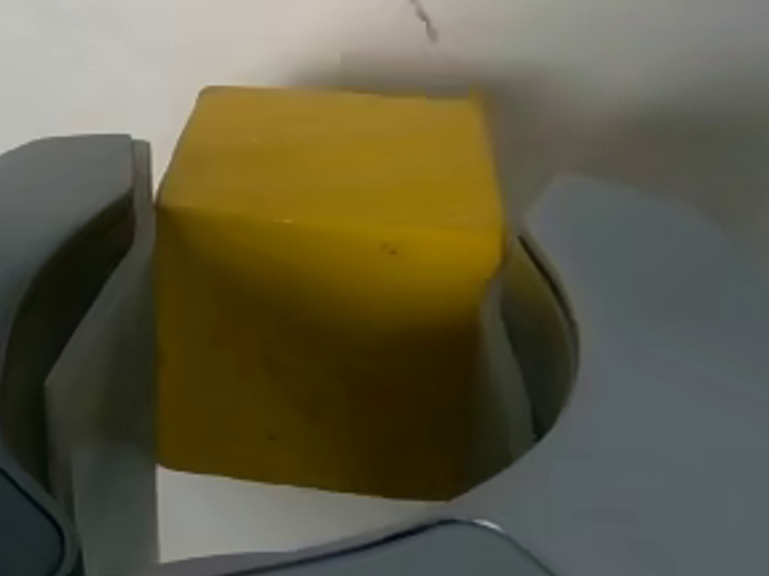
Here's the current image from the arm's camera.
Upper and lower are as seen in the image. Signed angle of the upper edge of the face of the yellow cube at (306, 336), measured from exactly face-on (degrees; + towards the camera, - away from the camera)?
28
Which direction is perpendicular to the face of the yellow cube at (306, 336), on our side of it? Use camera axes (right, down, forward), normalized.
x=-0.02, y=0.43, z=-0.90
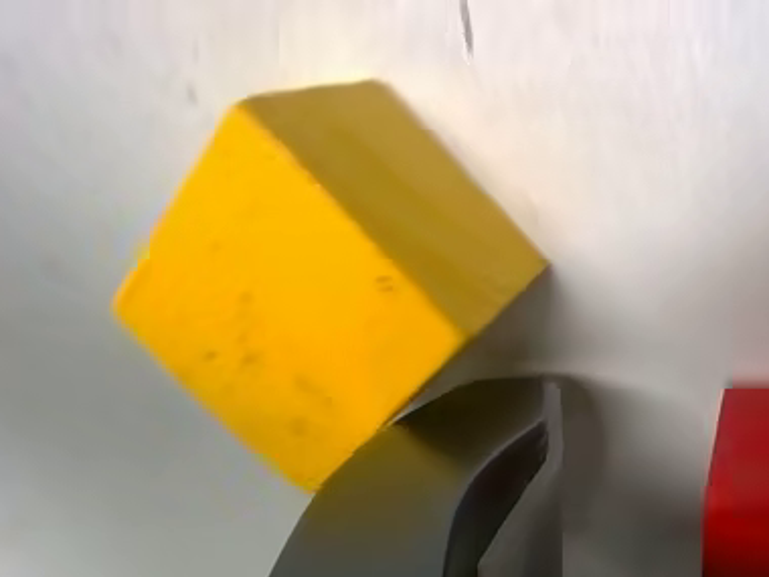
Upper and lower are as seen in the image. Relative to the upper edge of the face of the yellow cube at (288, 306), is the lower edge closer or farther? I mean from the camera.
Farther
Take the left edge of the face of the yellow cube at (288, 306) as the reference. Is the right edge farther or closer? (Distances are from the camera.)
Closer
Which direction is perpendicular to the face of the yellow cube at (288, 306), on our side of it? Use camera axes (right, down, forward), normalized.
x=-0.44, y=0.29, z=-0.85
